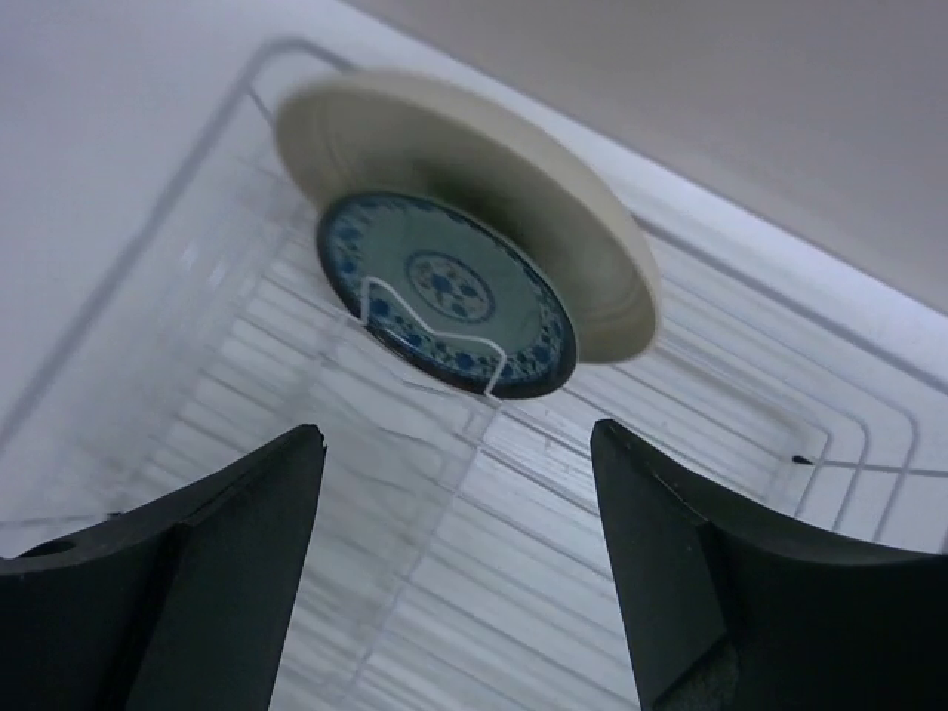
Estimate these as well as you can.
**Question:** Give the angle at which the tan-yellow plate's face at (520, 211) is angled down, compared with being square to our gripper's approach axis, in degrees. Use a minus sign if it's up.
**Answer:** 22

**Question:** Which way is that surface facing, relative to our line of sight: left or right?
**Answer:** Left.

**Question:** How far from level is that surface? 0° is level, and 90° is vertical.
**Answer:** 85 degrees.

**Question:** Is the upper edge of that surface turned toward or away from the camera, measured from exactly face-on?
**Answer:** Toward.

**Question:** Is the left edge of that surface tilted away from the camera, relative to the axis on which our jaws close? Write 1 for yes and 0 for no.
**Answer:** 1

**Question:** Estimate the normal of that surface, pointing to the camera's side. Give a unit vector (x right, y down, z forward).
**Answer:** [-0.55, 0.80, -0.25]

